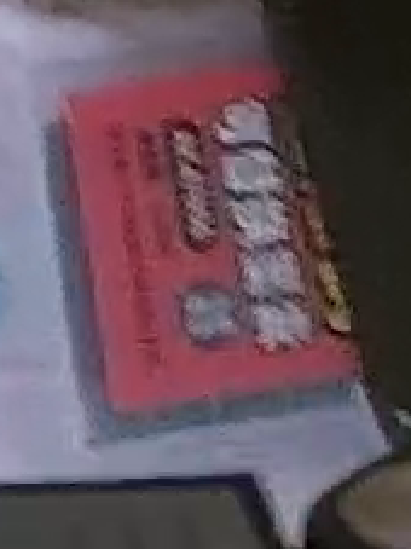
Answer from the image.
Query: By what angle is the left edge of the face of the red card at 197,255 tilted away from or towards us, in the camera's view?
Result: towards us by 4 deg
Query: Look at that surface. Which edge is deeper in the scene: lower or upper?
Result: the upper edge
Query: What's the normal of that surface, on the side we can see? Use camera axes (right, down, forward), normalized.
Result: [0.06, -0.32, -0.94]
